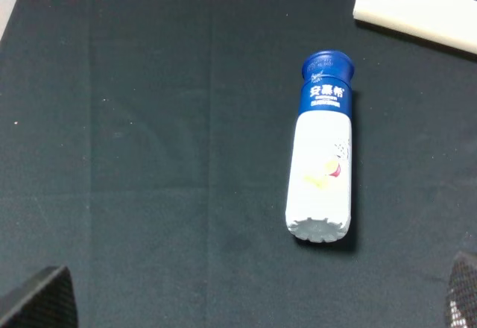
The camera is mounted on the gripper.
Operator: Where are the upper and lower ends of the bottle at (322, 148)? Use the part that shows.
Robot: (329, 51) and (315, 242)
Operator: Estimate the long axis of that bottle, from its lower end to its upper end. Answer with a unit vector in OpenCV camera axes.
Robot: [0.16, -0.82, 0.54]
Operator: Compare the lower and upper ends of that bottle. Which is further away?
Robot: upper
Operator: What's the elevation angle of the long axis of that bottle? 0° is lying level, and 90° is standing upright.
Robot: 1 deg
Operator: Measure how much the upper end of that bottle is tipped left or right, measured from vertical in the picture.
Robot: right by 4 deg
